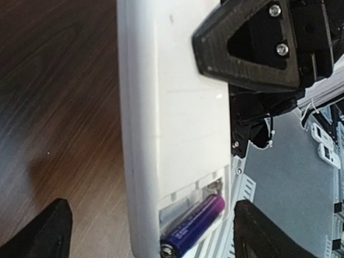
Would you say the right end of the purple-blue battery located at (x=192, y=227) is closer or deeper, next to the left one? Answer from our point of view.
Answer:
Deeper
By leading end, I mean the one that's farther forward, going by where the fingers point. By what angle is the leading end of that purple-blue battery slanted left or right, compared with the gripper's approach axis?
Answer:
Right by 41 deg
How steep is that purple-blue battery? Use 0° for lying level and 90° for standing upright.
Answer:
8 deg
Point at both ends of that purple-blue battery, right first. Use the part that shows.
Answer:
(x=222, y=197) and (x=160, y=255)
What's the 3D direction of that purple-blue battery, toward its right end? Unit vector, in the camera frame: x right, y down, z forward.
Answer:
x=0.59, y=-0.26, z=0.77
